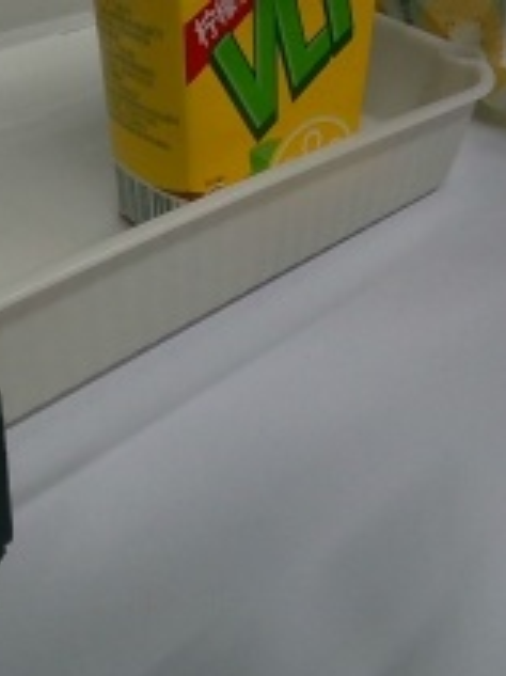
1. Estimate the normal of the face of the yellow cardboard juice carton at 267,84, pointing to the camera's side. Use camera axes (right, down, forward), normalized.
x=0.63, y=0.42, z=-0.66
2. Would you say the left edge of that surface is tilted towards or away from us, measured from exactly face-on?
towards
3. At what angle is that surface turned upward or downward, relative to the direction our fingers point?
18 deg down
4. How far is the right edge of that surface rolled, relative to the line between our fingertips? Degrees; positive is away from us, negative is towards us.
37
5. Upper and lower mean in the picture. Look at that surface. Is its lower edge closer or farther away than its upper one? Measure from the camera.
farther away
